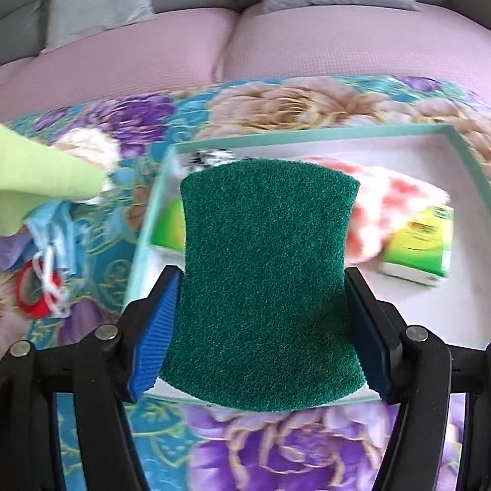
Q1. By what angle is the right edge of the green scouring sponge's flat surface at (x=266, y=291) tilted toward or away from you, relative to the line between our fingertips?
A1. toward me by 4°

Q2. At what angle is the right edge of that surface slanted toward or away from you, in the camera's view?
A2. toward me by 2°

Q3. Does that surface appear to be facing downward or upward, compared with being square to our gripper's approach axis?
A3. upward

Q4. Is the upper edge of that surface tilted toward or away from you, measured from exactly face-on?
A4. away from me

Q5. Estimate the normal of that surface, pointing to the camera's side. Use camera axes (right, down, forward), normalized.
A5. (-0.11, -0.29, -0.95)

